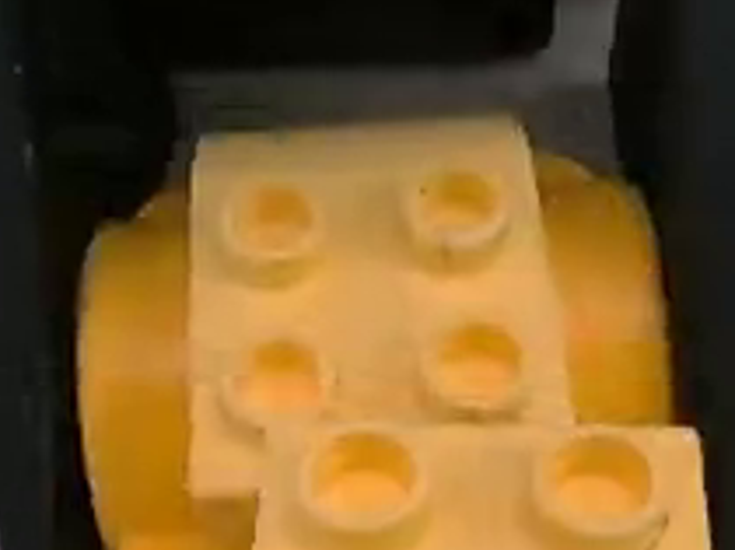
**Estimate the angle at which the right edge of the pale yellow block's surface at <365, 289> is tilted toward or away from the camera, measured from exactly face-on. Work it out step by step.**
Normal (right, down, forward): x=-0.09, y=-0.53, z=-0.84
Result: toward by 6 deg

